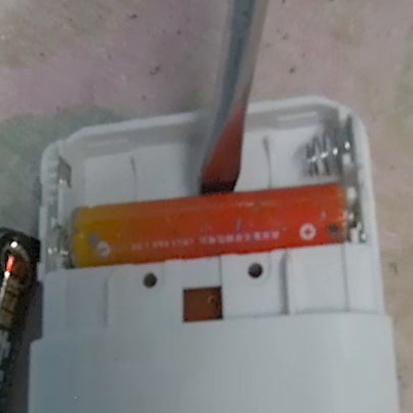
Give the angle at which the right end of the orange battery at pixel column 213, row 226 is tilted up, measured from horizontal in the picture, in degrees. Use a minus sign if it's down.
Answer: 6
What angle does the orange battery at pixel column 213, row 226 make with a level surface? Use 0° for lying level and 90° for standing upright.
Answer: 11°.
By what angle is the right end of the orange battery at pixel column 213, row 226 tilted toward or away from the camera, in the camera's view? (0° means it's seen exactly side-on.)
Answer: 4° toward.
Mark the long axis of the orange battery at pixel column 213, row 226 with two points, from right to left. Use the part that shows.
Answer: column 357, row 212 and column 70, row 241
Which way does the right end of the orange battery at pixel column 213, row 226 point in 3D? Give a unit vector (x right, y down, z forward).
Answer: (0.99, -0.10, -0.07)
